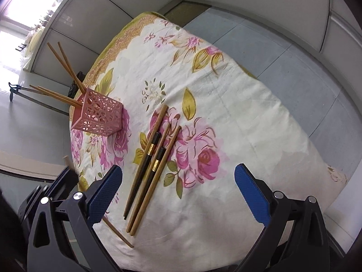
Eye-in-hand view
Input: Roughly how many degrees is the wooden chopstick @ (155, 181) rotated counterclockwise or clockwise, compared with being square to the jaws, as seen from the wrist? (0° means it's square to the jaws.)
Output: Clockwise by 24°
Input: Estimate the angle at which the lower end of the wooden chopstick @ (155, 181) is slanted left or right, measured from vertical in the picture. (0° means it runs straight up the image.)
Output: Left by 24°
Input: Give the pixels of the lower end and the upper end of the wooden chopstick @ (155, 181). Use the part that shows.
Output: (131, 235) and (179, 125)
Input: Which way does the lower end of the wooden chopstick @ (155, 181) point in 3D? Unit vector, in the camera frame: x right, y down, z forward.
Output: [-0.40, 0.92, 0.04]
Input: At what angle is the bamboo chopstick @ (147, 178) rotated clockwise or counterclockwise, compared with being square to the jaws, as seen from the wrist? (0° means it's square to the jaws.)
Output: Clockwise by 22°
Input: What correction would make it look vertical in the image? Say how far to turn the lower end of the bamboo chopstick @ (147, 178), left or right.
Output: Turn it right by 20°
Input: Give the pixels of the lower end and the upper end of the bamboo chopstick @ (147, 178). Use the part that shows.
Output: (128, 232) and (168, 122)
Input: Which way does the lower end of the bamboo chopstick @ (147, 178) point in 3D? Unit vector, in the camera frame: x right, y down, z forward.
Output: [-0.37, 0.93, 0.02]
